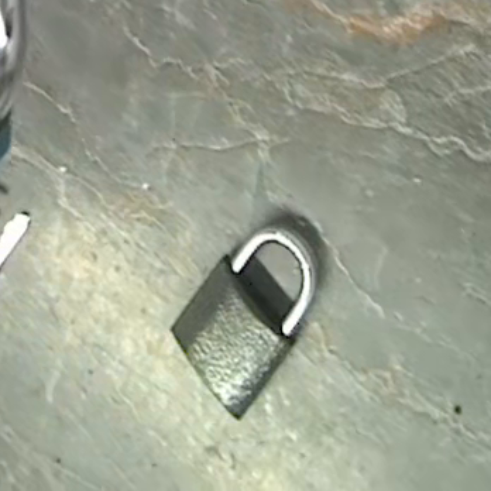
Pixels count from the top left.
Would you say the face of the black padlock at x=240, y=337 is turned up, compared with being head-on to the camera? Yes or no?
no
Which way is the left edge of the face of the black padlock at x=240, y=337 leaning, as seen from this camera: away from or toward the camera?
away
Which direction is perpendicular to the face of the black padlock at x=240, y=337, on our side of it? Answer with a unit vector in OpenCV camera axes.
x=-0.29, y=0.29, z=-0.91
